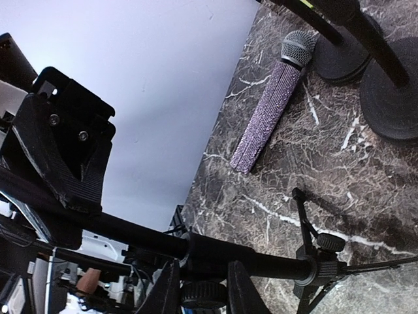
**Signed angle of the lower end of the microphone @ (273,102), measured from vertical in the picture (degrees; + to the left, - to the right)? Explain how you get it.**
Ends: lower (238,171); upper (305,32)
Result: 26

